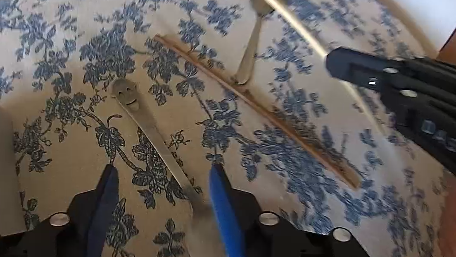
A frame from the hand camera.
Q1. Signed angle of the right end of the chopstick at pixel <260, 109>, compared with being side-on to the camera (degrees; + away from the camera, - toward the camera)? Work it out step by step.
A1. Ends: right <358, 190>; left <154, 35>
Axis, left to right (right, down, forward): x=0.78, y=0.61, z=-0.13
Result: -5

